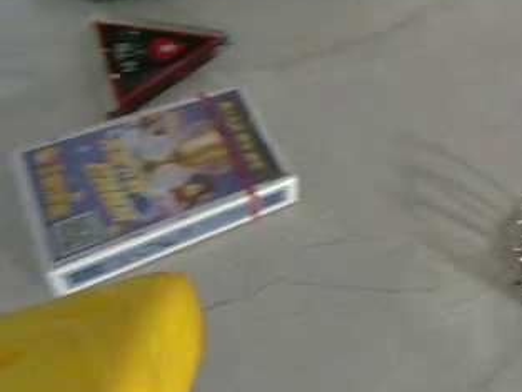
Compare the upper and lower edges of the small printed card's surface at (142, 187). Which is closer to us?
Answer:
The lower edge.
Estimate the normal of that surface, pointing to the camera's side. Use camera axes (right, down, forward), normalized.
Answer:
[-0.06, -0.54, -0.84]
